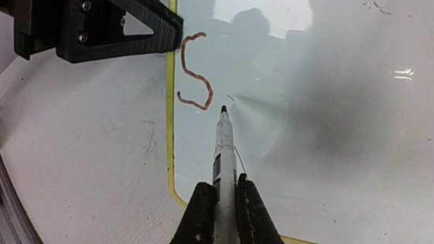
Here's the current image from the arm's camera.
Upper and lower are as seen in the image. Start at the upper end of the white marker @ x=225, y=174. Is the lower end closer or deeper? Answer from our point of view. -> Closer
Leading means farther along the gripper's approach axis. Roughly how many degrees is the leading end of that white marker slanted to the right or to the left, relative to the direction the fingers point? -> 0 deg
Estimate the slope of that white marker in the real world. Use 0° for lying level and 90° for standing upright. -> 32 deg
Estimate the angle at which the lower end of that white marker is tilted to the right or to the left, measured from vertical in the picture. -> 1 deg right
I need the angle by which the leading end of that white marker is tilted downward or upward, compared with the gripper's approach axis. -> 6 deg down
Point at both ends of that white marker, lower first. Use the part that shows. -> x=226, y=243 and x=224, y=105
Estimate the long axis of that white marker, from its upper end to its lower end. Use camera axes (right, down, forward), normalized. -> x=-0.02, y=0.55, z=-0.84
